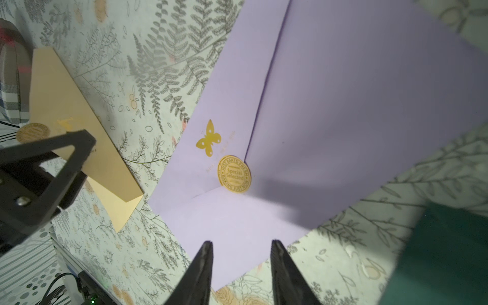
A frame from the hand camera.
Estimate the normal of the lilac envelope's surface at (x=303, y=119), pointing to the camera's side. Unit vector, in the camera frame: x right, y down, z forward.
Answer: [-0.47, 0.24, -0.85]
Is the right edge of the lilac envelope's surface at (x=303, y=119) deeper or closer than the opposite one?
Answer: closer
